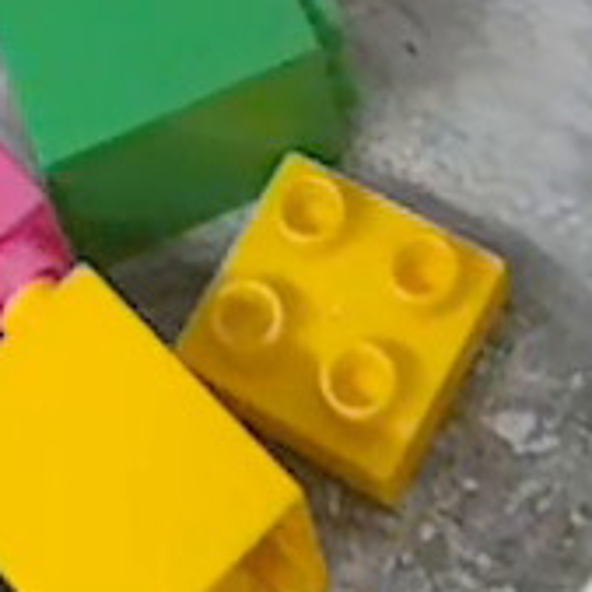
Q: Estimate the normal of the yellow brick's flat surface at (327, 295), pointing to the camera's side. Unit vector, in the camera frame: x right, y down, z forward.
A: [-0.10, -0.36, -0.93]
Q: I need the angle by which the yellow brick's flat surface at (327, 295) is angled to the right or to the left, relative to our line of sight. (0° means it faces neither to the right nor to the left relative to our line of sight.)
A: 5 degrees to the left
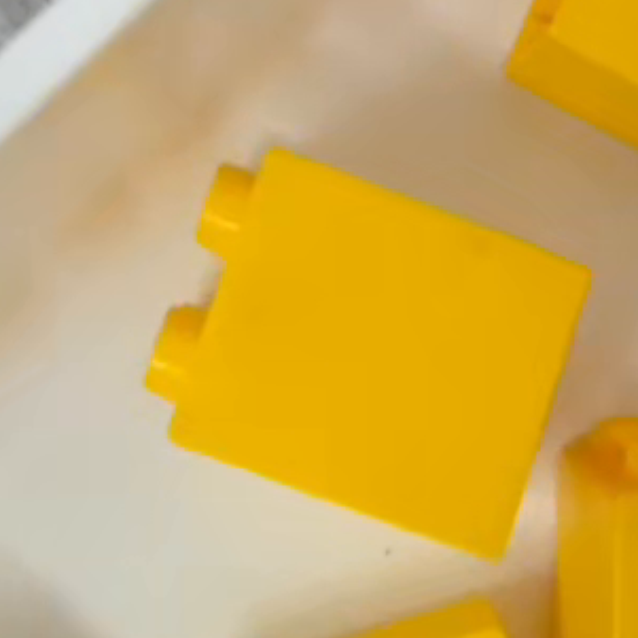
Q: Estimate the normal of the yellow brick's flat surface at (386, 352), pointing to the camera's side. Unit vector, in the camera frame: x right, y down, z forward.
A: [0.04, 0.10, -0.99]
